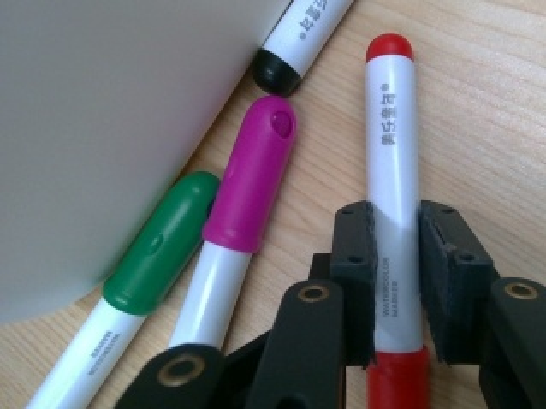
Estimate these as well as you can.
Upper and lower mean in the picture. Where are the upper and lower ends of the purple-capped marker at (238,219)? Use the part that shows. (280,97) and (194,351)
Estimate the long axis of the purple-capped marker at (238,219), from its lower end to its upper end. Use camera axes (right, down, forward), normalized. [0.31, -0.95, -0.05]
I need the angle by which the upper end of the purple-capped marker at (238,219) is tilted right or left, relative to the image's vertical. right by 19 degrees
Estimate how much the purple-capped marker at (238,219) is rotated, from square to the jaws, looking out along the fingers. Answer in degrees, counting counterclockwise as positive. -19
